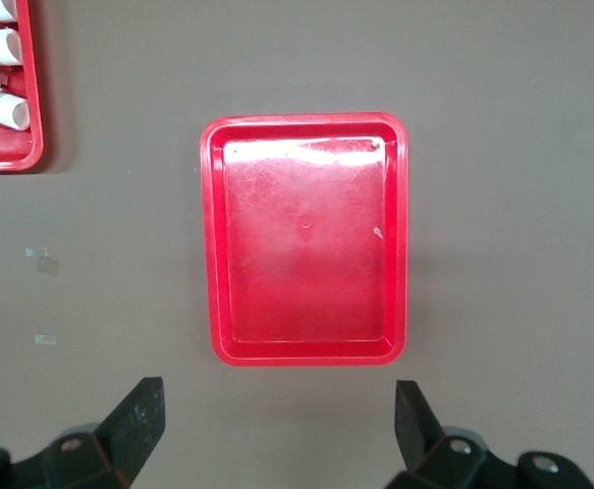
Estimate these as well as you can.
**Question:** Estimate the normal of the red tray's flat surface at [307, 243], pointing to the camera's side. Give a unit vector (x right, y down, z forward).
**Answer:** [-0.07, 0.13, -0.99]

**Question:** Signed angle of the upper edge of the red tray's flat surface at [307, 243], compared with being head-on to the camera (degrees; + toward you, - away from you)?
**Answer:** 7

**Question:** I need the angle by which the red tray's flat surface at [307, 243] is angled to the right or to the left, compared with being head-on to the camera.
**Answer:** 3 deg left

